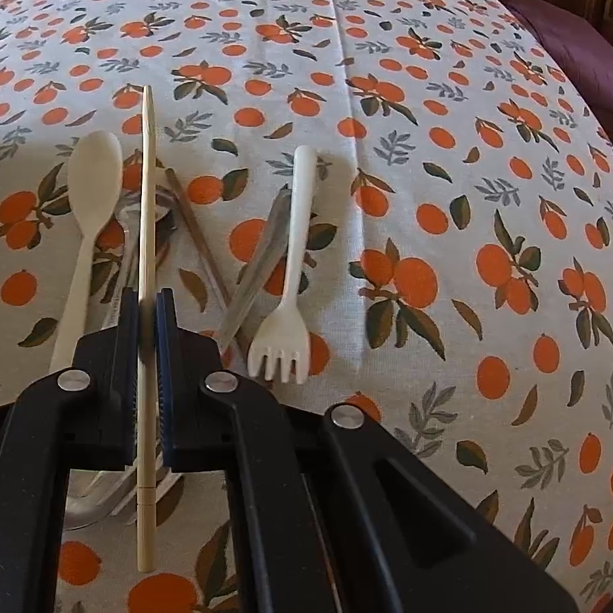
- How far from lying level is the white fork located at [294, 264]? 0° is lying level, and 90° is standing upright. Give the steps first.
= Ends: upper [306, 145]; lower [273, 382]
Axis, lower to upper (right, down, forward): x=0.11, y=-0.90, z=0.43
Up: x=0.16, y=-0.45, z=-0.88
Result: 3 deg
